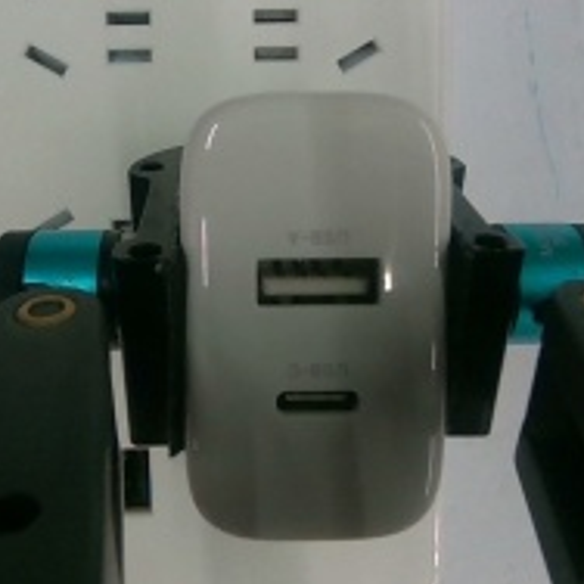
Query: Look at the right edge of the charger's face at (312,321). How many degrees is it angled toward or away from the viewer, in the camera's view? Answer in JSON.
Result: {"direction": "away", "degrees": 7}
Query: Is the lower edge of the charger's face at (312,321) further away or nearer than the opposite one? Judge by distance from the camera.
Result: further away
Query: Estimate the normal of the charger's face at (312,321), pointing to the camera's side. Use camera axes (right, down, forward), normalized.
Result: (0.08, 0.16, -0.98)
